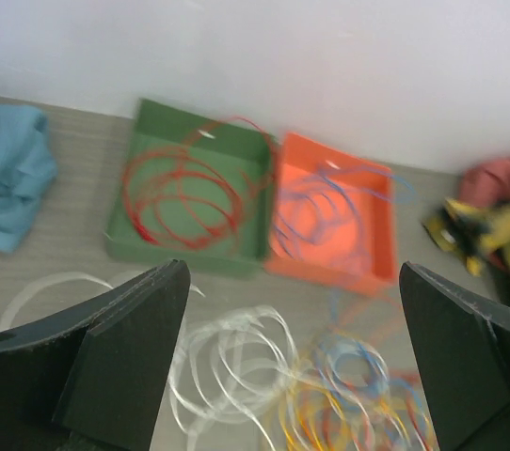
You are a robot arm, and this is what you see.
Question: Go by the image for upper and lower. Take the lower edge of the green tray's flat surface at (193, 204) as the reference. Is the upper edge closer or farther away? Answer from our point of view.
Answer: farther away

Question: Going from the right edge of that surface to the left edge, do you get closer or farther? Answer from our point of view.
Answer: closer

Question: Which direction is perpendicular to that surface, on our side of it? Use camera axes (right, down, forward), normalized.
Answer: (0.29, -0.46, -0.84)

